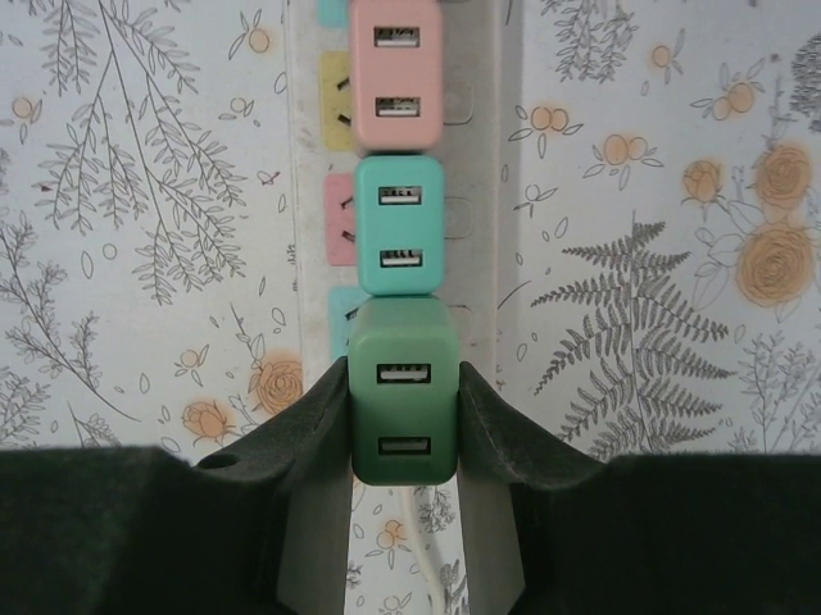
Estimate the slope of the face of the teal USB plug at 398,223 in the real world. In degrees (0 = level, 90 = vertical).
2 degrees.
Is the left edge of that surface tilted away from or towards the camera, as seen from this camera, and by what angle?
2 degrees towards.
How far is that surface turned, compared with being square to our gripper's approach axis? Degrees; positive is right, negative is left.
5
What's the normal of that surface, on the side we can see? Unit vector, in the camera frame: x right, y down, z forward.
(0.05, 0.20, -0.98)
